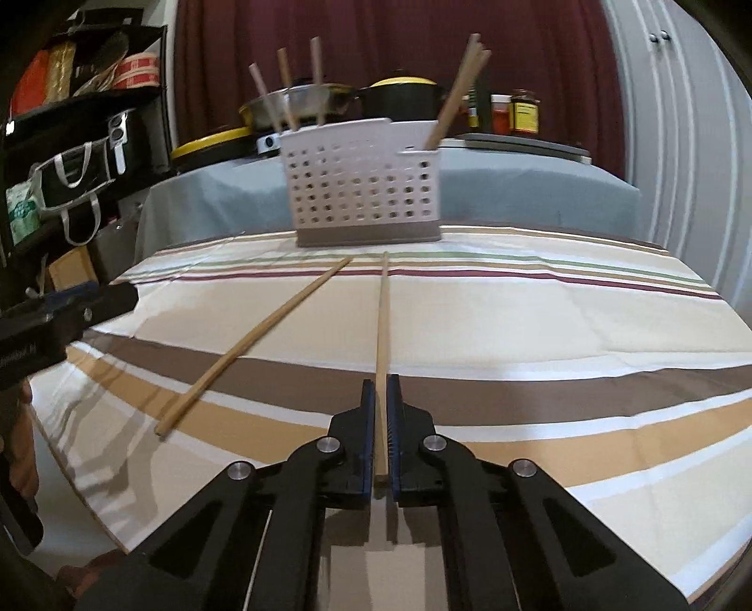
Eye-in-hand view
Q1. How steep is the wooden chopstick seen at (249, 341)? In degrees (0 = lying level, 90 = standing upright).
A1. 1°

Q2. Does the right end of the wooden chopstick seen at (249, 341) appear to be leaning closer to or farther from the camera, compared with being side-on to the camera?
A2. Farther from the camera

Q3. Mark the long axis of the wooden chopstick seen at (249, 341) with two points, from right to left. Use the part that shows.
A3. (352, 255) and (155, 432)

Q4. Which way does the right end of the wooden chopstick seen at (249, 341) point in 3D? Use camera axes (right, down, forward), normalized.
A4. x=0.40, y=-0.49, z=0.77

